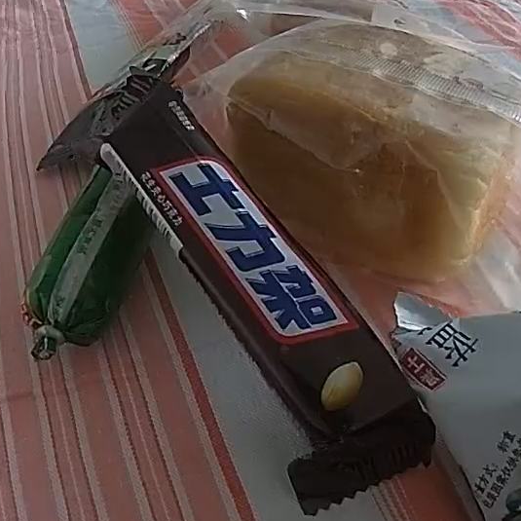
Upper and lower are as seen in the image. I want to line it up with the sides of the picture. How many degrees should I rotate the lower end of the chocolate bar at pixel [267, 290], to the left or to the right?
Turn it 37 deg to the left
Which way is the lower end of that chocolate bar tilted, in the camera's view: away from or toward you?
Toward me
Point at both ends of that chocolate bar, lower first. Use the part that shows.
[402, 479] and [125, 106]
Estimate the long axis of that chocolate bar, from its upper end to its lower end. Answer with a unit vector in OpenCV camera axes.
(0.58, 0.77, -0.28)
